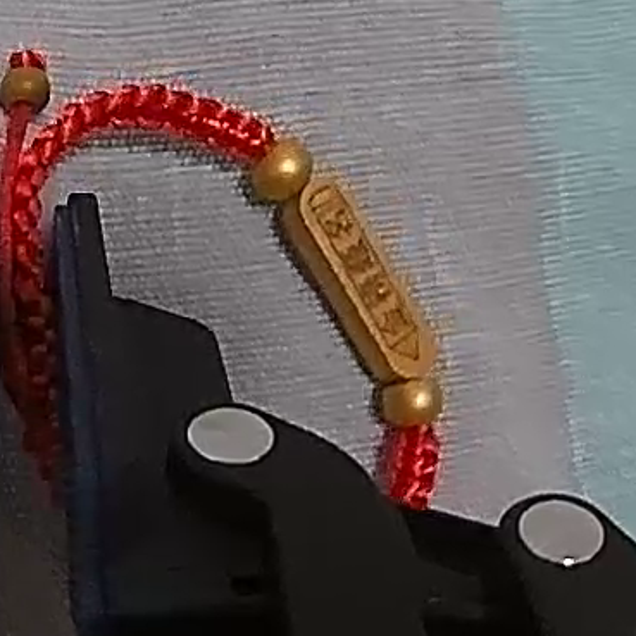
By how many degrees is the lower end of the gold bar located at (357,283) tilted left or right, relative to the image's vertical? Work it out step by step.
Ends: lower (417,383); upper (295,184)
Result: Right by 32°

